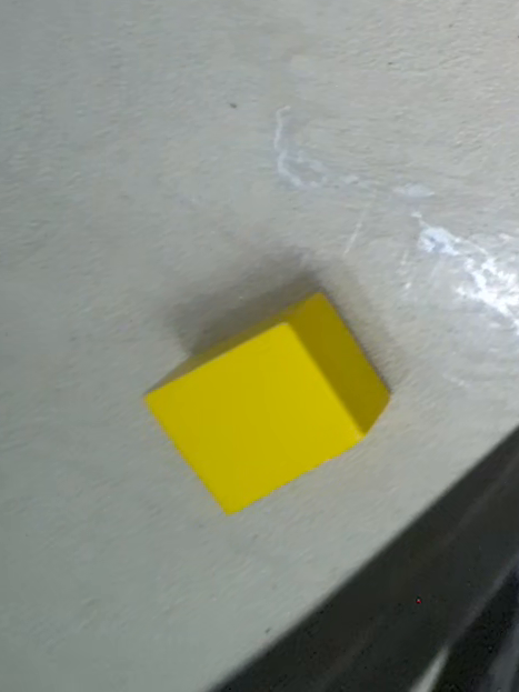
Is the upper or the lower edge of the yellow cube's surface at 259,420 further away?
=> The lower edge.
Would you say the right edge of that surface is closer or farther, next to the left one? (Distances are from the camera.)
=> Closer.
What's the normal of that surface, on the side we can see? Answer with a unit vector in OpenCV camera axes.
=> (-0.42, 0.44, -0.80)
